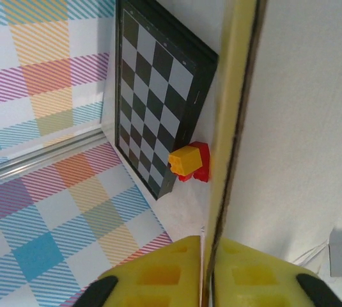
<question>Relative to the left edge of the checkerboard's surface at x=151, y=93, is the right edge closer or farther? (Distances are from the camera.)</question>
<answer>Closer</answer>
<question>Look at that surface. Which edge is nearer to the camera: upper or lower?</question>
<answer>The upper edge</answer>
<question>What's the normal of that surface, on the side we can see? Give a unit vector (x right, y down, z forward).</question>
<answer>x=-0.79, y=0.40, z=-0.47</answer>
